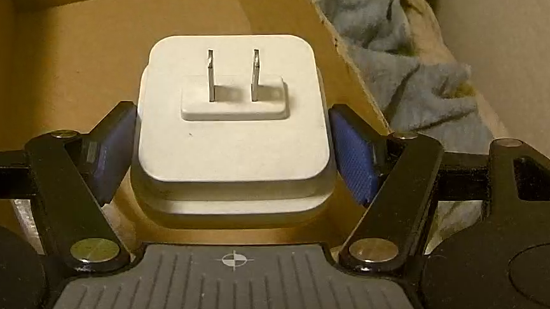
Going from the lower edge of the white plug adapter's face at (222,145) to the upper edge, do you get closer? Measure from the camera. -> No
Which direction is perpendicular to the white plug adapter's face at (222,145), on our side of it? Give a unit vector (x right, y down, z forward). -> (0.07, -0.48, -0.88)
